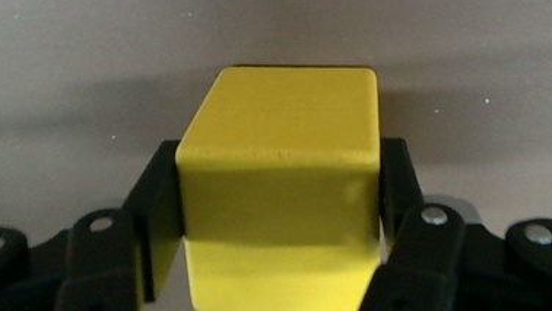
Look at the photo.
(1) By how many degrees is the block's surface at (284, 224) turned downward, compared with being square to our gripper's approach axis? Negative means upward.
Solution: 7
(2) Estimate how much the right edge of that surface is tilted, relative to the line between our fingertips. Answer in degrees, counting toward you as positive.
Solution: 4
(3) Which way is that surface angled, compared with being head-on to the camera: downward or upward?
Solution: downward
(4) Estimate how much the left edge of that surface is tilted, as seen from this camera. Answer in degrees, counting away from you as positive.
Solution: 8
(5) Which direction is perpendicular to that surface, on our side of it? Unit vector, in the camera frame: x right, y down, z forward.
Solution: [-0.13, 0.53, -0.84]
